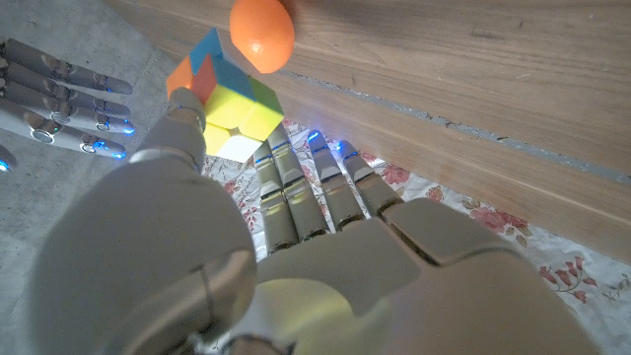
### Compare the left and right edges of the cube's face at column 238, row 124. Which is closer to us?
Left

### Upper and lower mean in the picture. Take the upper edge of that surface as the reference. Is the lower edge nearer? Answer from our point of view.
No

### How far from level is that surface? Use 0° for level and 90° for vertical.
57 deg

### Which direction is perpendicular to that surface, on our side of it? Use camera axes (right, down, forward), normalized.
x=0.39, y=0.78, z=-0.49

